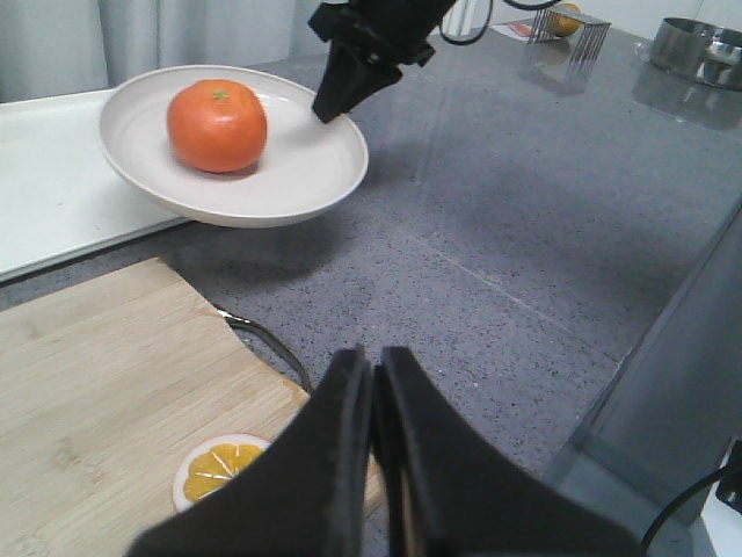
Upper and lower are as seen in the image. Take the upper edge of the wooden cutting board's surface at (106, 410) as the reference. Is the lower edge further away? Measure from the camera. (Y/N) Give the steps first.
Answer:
Normal (right, down, forward): x=0.17, y=-0.78, z=-0.61
Result: N
